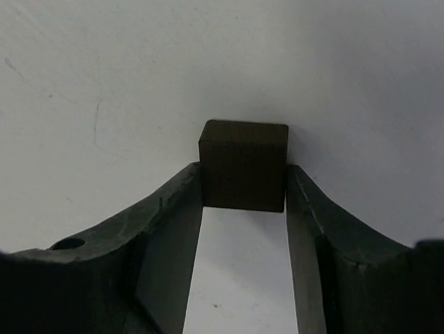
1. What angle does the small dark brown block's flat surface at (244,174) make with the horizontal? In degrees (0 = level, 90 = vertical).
2°
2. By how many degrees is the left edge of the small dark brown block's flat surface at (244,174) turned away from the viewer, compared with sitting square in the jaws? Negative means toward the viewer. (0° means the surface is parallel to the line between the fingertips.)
5
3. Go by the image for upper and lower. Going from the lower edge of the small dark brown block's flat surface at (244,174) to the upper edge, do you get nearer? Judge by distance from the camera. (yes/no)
Yes
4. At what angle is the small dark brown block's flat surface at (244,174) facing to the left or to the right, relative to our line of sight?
9° left
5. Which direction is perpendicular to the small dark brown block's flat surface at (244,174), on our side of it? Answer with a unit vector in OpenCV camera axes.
x=-0.17, y=0.58, z=-0.80
